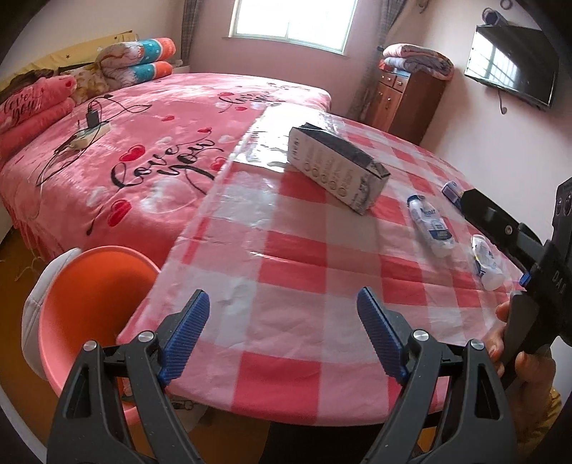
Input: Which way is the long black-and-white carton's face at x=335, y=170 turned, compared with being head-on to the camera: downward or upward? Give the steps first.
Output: Normal (right, down, forward): [-0.70, 0.47, -0.53]
Result: down
